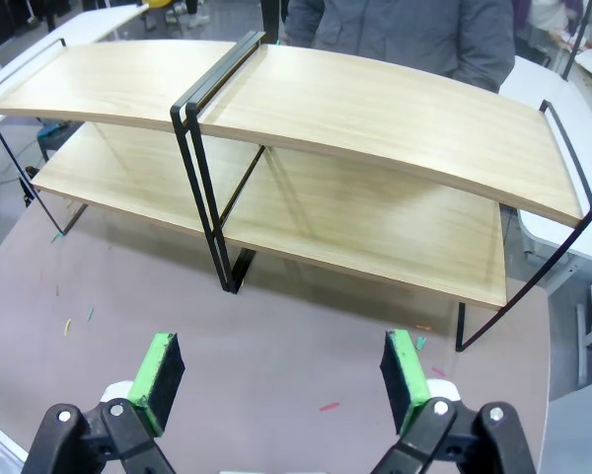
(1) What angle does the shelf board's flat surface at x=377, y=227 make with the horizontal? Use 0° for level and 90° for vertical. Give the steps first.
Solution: Normal (right, down, forward): x=0.02, y=-0.60, z=-0.80
Up: x=0.02, y=-0.59, z=-0.81
Result: 1 degree
